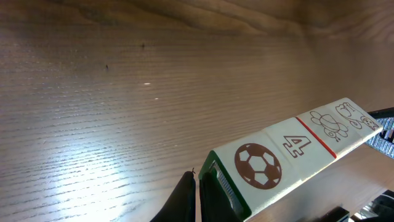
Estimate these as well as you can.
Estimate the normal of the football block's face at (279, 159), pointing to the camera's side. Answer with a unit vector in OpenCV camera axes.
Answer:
(0.22, -0.67, -0.71)
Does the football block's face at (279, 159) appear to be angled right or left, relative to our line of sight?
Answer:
right
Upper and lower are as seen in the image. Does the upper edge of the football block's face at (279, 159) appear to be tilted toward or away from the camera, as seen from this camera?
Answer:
away
